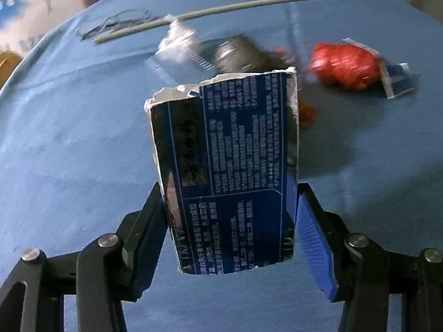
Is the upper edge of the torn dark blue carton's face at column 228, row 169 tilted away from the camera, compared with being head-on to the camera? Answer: No.
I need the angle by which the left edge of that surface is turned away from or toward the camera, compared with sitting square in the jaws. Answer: 5 degrees toward.
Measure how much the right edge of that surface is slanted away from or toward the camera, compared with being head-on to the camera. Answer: 6 degrees away.
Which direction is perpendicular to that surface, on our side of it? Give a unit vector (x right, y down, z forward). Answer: [0.07, 0.34, -0.94]
